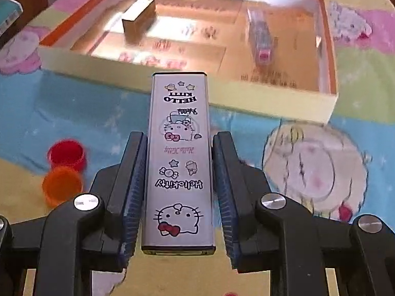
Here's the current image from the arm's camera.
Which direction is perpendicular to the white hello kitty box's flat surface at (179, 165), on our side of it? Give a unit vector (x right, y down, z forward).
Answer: (0.03, -0.48, -0.88)
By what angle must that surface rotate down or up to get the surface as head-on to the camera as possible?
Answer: turn it 25 deg down
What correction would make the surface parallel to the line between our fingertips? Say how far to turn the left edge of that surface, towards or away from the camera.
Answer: turn it 1 deg towards the camera
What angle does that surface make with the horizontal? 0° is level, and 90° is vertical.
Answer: 9 deg
